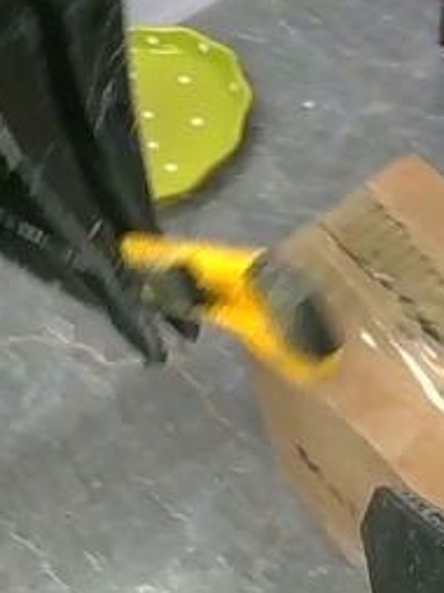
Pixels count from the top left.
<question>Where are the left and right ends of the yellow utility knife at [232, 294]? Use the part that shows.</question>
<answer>[118, 249] and [348, 339]</answer>
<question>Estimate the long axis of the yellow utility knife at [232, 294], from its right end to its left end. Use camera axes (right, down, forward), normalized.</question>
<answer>[-0.53, -0.22, 0.82]</answer>
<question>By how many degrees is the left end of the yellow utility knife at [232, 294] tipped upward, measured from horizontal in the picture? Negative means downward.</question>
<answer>21</answer>
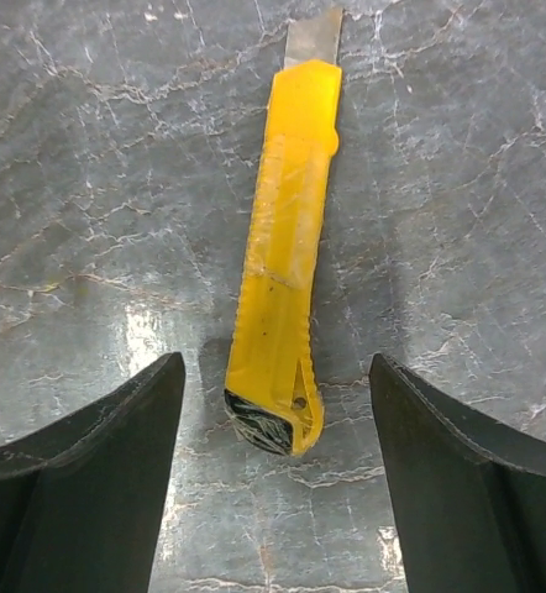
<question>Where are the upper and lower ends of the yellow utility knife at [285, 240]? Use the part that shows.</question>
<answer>[314, 6] and [259, 452]</answer>
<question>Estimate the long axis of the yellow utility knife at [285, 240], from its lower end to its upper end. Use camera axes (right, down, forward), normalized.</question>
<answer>[0.12, -0.99, 0.05]</answer>
